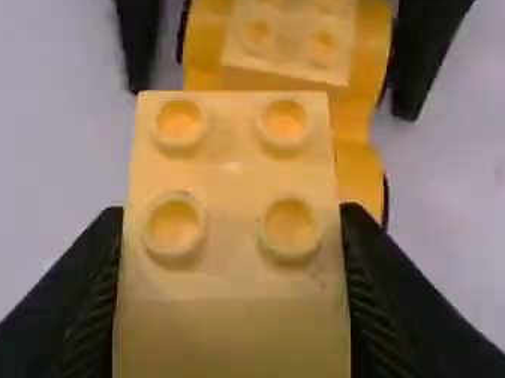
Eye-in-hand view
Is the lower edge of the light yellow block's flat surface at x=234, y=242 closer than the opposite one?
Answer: yes
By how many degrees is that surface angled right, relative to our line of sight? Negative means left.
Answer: 0
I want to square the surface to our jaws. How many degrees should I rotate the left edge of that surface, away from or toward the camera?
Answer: 0 deg
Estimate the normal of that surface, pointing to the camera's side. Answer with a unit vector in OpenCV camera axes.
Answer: x=0.02, y=-0.33, z=-0.94
